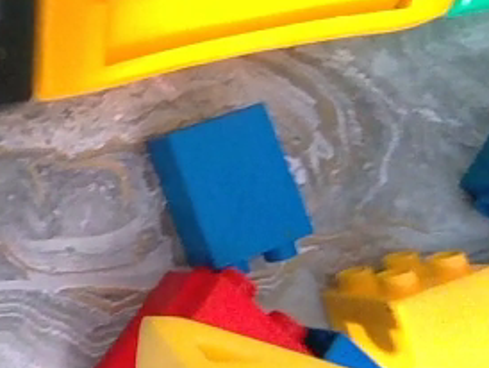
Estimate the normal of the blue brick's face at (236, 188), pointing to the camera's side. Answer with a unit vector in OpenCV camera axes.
(0.48, -0.10, -0.87)
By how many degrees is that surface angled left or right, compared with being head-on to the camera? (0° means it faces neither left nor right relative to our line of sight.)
28° right
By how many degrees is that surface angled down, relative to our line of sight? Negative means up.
-6
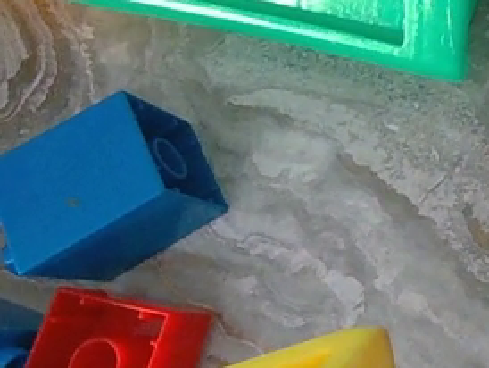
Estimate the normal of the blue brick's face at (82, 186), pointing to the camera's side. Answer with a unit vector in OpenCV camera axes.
(-0.44, -0.20, -0.88)
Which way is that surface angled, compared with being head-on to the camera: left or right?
Left
